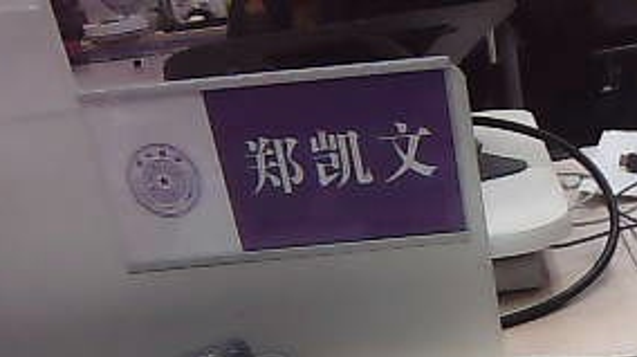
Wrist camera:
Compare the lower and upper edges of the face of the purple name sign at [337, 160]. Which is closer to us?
Upper.
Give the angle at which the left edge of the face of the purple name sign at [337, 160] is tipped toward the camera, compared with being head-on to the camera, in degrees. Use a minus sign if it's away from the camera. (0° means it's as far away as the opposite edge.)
-7
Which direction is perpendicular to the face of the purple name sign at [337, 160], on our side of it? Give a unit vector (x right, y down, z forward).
[-0.13, 0.24, -0.96]
